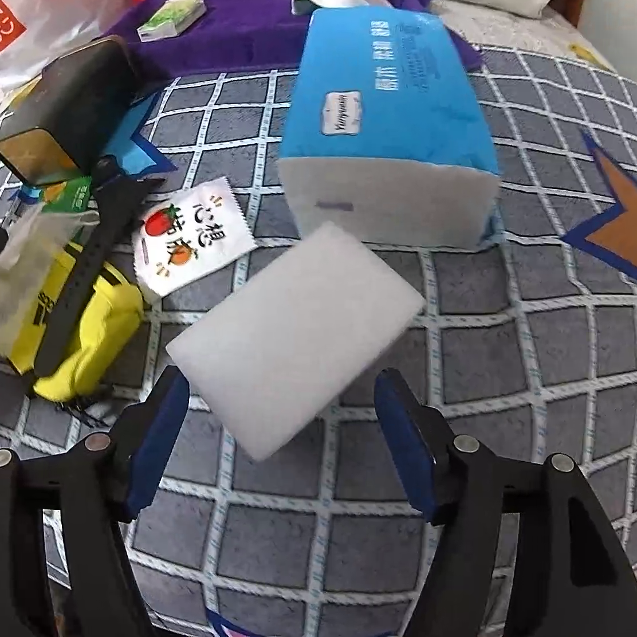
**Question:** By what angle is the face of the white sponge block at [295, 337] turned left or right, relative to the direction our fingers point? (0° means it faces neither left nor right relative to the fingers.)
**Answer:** 8 degrees left

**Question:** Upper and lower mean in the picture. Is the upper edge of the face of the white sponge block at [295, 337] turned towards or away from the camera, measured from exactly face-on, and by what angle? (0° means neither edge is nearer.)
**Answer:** 15 degrees away from the camera

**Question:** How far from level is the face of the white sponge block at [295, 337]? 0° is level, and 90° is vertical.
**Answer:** 3 degrees

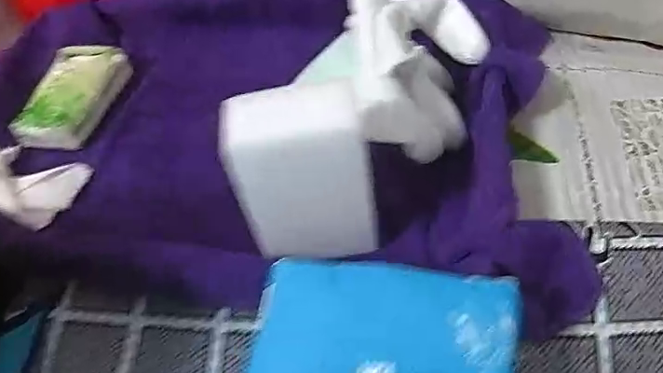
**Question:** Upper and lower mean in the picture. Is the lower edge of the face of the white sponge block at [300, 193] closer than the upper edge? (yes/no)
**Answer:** no

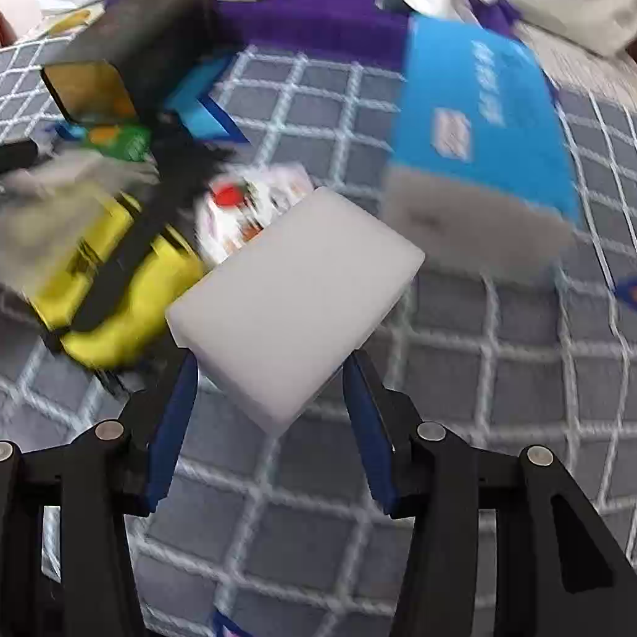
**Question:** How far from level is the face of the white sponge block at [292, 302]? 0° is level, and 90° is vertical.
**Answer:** 8 degrees

